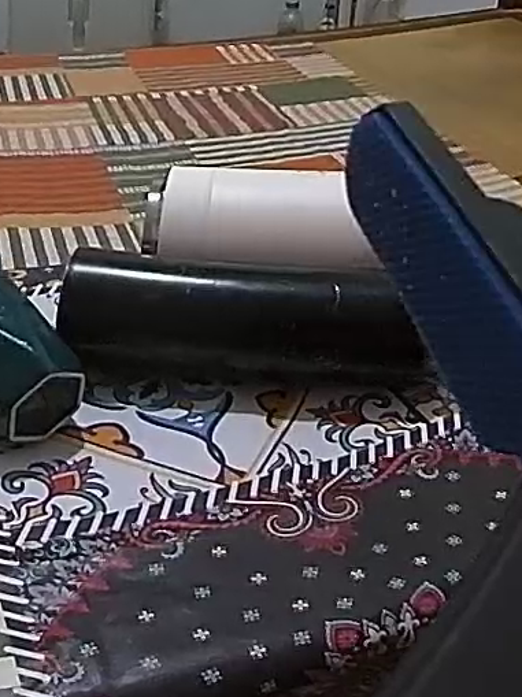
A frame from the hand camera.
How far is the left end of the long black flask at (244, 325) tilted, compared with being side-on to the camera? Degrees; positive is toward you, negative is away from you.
-1
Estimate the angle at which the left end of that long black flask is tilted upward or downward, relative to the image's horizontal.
3° up.
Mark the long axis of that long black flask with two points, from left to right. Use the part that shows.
(55, 308) and (432, 327)
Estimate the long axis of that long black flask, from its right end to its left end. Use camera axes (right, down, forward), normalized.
(-1.00, -0.09, 0.00)
